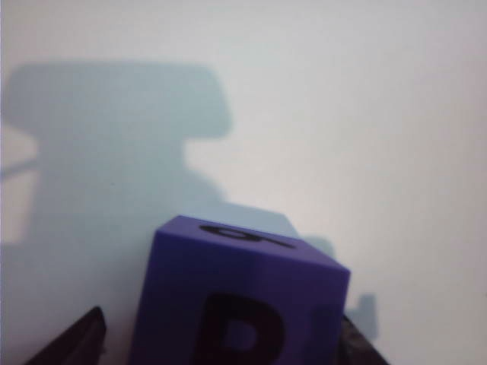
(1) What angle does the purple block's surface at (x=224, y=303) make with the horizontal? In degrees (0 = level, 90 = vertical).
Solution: 1°
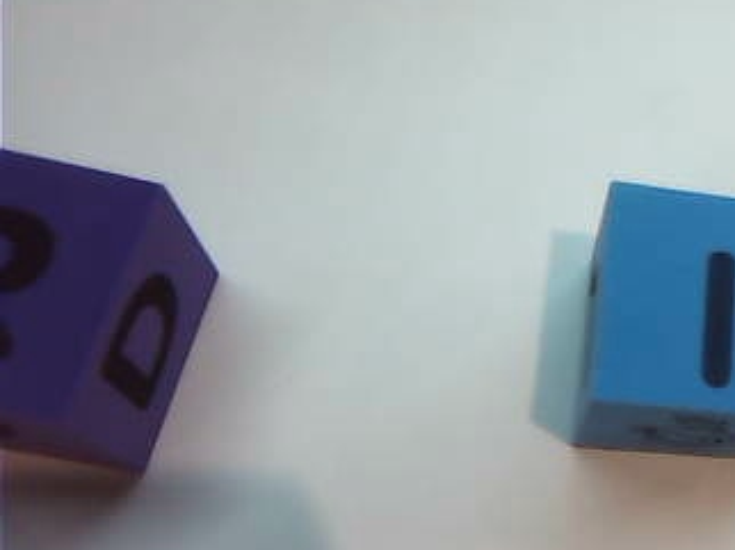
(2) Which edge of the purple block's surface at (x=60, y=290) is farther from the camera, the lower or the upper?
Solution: The upper edge
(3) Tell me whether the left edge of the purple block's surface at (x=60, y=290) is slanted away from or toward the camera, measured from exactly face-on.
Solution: Away from the camera
